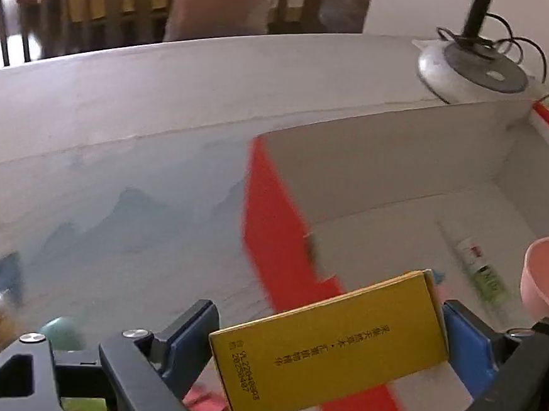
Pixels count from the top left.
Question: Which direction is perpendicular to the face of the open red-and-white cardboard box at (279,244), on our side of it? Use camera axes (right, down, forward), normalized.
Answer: [-0.93, 0.20, -0.32]

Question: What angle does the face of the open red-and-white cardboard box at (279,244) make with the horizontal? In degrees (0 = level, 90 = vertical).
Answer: 89°.

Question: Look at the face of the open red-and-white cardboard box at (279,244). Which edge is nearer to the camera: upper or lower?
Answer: Upper.

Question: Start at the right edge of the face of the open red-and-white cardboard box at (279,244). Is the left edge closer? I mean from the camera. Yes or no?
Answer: No.

